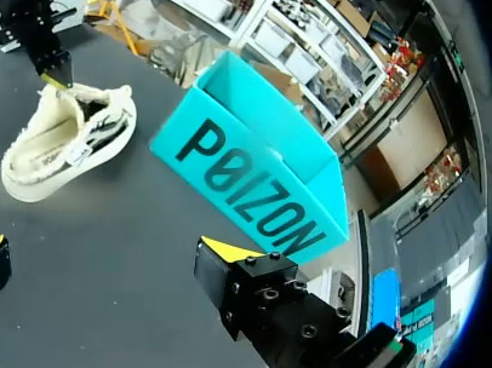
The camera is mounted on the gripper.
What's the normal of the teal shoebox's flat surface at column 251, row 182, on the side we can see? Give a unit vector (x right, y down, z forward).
(-0.19, 0.59, -0.79)

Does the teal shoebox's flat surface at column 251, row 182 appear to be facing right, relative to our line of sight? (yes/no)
no

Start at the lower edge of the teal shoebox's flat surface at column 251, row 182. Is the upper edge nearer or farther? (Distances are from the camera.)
nearer

